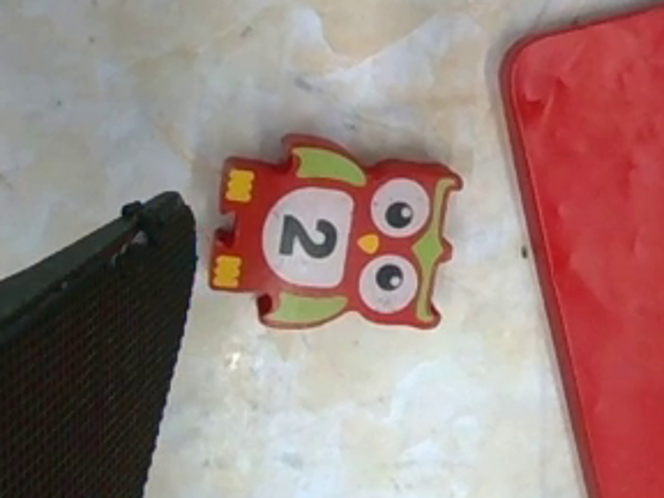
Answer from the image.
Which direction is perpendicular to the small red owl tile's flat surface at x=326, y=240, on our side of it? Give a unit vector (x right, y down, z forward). [0.11, 0.24, -0.97]
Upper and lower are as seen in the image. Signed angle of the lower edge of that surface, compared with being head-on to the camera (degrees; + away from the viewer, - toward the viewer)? 13
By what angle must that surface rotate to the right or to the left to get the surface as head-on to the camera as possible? turn it 6 degrees left
